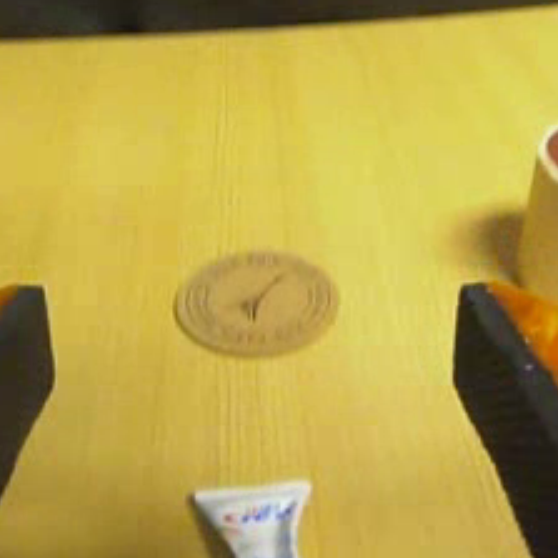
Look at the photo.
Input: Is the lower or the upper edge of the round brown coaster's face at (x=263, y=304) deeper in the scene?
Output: Upper
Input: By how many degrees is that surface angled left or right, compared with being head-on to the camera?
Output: 3 degrees left
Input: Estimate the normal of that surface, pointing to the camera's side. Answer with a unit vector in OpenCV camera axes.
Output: (-0.03, -0.68, -0.73)
